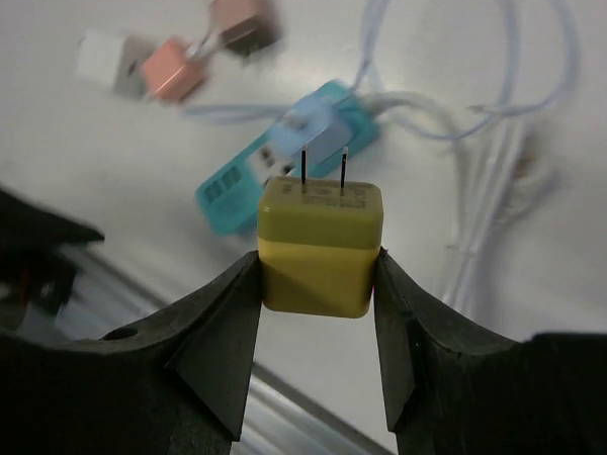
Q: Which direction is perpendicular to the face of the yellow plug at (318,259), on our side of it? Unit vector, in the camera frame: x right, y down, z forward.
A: [-0.12, 0.45, -0.89]
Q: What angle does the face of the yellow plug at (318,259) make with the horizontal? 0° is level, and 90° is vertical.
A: 28°
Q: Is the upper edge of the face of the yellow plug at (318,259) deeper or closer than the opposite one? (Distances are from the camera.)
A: closer
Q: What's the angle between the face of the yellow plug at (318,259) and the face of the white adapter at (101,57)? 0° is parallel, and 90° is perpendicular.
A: 28°
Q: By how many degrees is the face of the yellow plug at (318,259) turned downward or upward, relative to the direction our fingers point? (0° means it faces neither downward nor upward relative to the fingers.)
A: up by 26°
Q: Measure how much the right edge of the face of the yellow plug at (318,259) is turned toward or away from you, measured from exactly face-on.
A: toward by 6°
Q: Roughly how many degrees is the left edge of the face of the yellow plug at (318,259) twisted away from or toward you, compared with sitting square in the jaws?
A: away by 2°
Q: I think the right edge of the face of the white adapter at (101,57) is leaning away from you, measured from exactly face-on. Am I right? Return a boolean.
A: false
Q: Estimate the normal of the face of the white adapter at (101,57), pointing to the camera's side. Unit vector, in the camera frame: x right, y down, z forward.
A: [-0.42, 0.07, -0.90]
